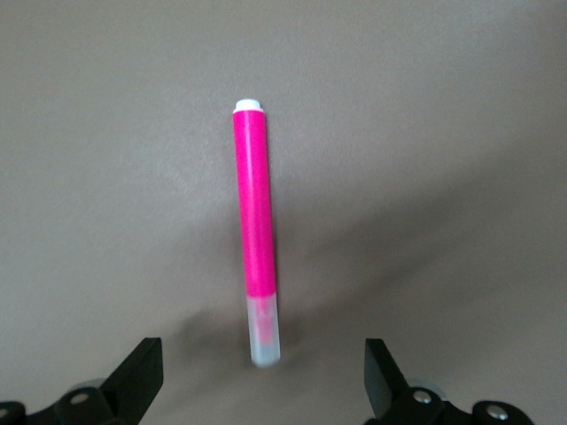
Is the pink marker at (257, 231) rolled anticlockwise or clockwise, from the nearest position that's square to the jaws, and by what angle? Anticlockwise by 2°
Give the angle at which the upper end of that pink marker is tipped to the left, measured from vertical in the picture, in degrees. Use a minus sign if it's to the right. 4
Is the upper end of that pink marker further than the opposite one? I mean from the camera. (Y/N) N
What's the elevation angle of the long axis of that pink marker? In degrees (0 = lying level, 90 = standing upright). 1°
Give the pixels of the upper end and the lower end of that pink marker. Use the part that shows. (247, 99) and (267, 366)
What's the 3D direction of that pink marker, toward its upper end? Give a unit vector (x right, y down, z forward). x=-0.06, y=-0.99, z=-0.11
